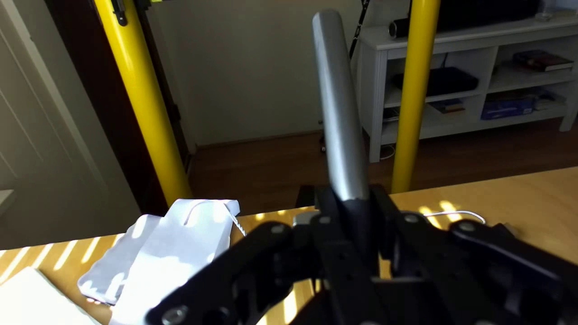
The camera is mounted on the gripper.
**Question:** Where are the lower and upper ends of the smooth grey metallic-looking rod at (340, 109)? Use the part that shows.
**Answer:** (354, 201) and (324, 10)

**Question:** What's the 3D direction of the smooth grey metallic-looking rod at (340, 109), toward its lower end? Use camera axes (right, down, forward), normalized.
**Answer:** x=0.11, y=0.96, z=-0.26

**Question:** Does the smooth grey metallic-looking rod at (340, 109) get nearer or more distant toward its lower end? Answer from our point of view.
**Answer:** nearer

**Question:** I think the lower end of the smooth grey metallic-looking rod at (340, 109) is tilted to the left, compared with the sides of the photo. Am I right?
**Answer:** nope

